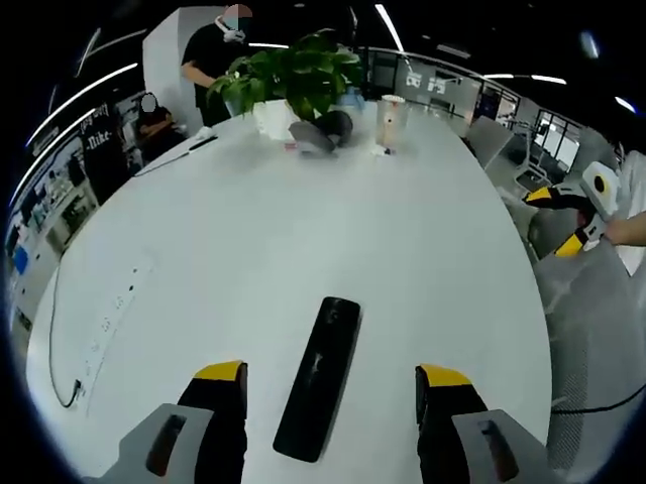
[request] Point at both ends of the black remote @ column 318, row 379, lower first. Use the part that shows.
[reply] column 293, row 457 and column 342, row 298
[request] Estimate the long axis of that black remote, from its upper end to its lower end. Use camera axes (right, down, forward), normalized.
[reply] x=-0.29, y=0.70, z=-0.66
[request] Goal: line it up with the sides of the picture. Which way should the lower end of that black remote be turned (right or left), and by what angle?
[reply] turn it right by 17 deg
